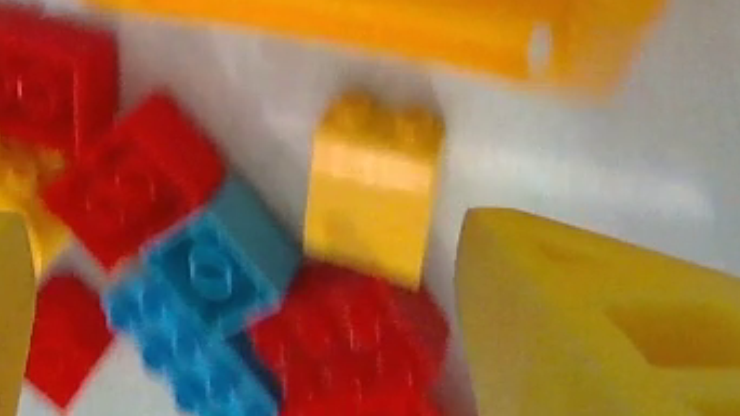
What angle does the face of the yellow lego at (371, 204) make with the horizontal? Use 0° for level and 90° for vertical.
1°.
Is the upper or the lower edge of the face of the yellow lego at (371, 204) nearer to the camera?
Upper.
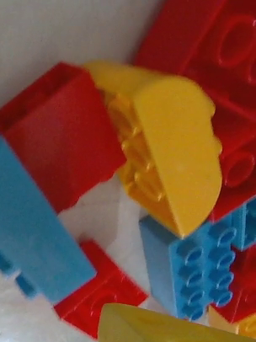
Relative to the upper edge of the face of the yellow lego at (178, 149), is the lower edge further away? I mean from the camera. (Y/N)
Y
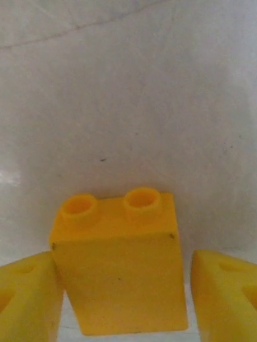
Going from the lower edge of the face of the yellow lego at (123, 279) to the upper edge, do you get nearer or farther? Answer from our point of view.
Nearer.
